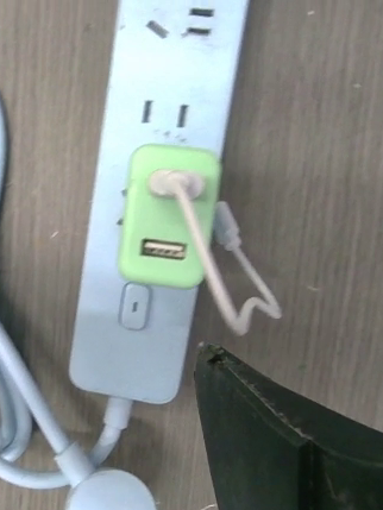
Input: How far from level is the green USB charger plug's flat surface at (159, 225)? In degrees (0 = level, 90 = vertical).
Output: 2°.
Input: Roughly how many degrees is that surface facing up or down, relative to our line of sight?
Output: Down by 3°.
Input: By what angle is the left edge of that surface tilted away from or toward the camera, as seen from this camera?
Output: Away by 4°.
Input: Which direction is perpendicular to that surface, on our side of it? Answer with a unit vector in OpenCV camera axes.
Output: (0.00, 0.12, -0.99)
